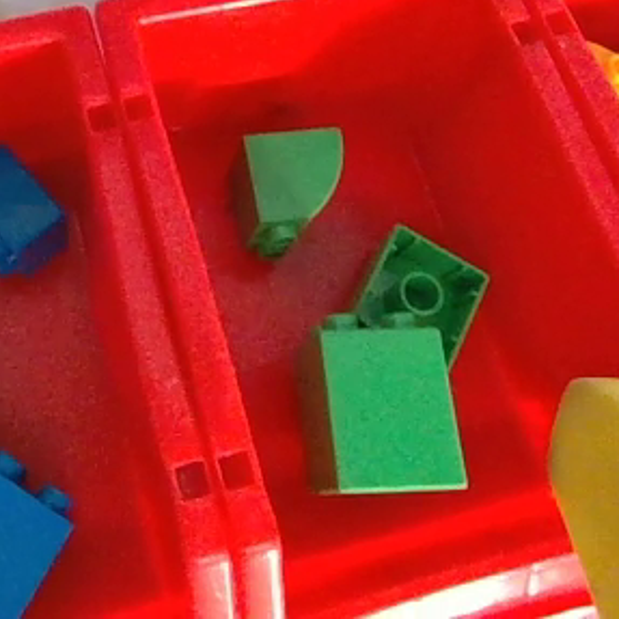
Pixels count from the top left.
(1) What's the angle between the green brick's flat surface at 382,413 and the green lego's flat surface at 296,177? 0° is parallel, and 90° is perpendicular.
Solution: 2 deg
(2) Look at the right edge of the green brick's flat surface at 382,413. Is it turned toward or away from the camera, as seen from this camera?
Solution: away
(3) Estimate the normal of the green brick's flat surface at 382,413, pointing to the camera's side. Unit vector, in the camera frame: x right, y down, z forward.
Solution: [0.22, -0.23, -0.95]
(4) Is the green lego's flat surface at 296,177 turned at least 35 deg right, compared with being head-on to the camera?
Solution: no
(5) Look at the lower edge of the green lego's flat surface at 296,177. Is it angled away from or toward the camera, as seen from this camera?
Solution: toward
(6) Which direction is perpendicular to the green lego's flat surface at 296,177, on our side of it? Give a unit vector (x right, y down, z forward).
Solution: [0.23, -0.19, -0.95]
